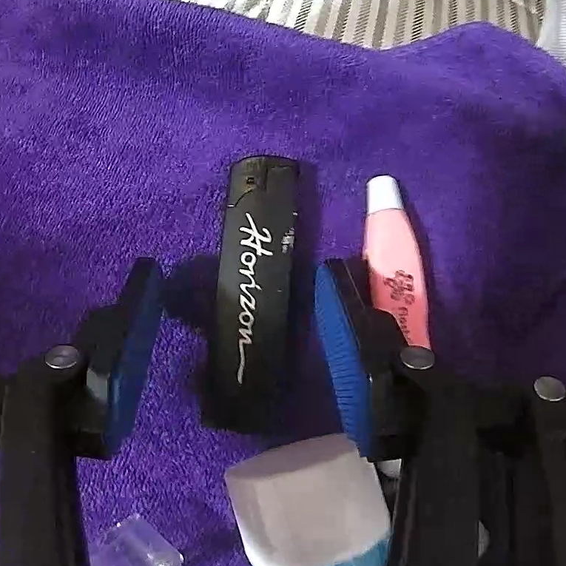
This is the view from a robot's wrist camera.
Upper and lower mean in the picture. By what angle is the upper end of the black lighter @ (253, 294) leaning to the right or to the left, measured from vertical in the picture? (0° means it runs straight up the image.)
right by 6°

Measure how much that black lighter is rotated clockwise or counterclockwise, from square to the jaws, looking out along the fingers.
CW by 7°

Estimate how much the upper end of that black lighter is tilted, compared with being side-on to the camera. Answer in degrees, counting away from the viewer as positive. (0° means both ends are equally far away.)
8

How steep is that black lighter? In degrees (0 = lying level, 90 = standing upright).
1°

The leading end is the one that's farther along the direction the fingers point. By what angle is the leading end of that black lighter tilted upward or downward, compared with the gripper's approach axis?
up by 51°

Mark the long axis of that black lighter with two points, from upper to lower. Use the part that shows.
(266, 155) and (238, 431)

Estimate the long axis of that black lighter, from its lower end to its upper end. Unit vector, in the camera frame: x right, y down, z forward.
x=0.08, y=-0.99, z=0.15

